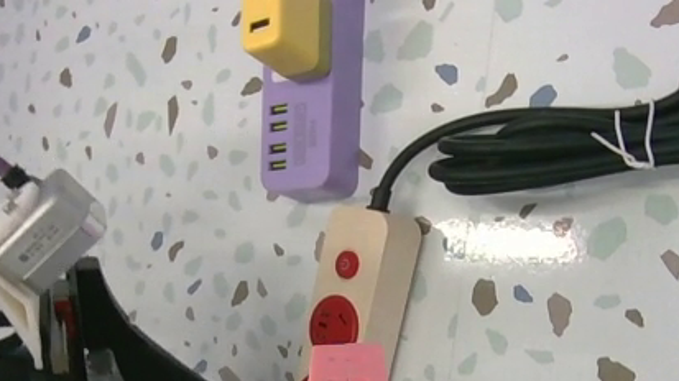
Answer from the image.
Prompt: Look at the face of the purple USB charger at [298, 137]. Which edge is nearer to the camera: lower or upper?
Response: lower

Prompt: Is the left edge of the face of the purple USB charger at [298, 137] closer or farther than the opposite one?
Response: farther

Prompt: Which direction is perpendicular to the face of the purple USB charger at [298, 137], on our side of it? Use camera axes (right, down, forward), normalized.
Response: [-0.57, -0.17, -0.80]

